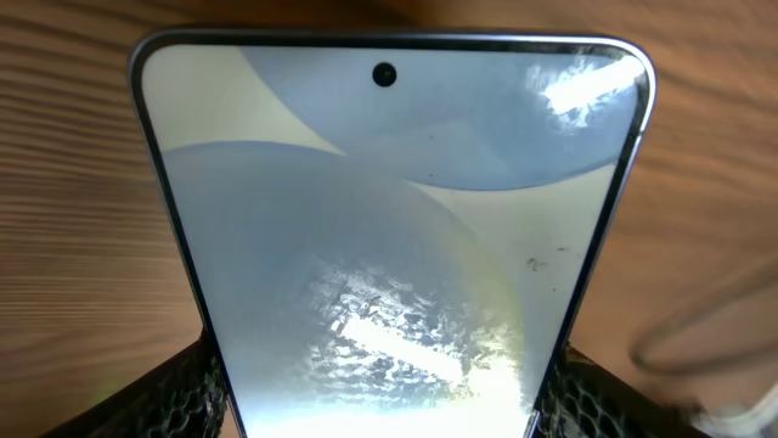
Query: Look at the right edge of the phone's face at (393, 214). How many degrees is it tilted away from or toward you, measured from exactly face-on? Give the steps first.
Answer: Normal (right, down, forward): (0.00, 0.50, -0.87)
Result: 0 degrees
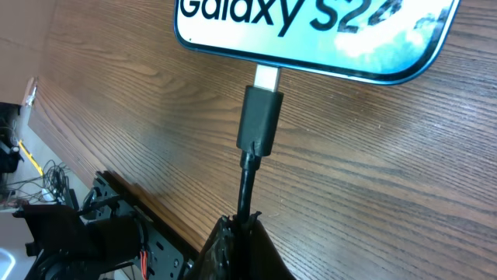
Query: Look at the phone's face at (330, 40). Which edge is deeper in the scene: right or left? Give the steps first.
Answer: Normal (right, down, forward): (-0.50, 0.12, -0.86)
Result: Left
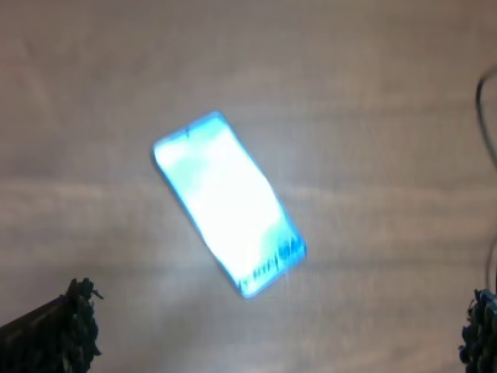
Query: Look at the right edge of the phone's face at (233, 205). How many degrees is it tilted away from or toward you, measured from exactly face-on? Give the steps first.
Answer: Normal (right, down, forward): (0.17, -0.13, -0.98)
Result: 8 degrees away
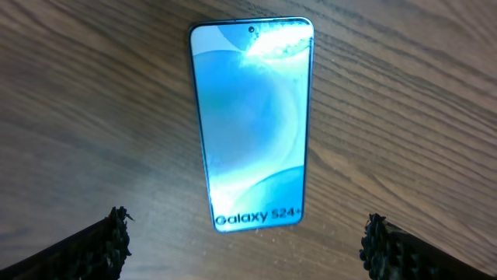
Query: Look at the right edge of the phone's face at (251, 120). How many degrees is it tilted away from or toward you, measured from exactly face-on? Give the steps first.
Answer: Normal (right, down, forward): (0.10, 0.39, -0.91)
Result: 7 degrees away
